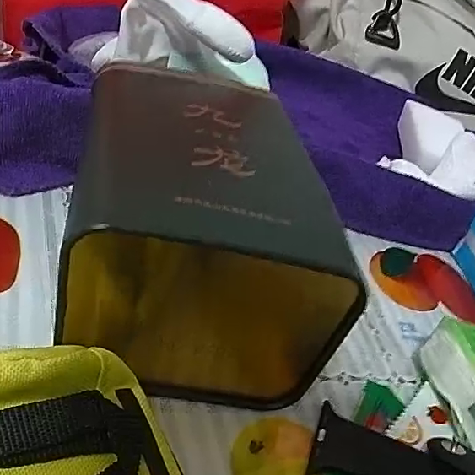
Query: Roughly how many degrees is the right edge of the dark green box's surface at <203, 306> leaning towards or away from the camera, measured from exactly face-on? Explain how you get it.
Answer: Normal (right, down, forward): (0.11, 0.61, -0.78)
Result: 4 deg away from the camera
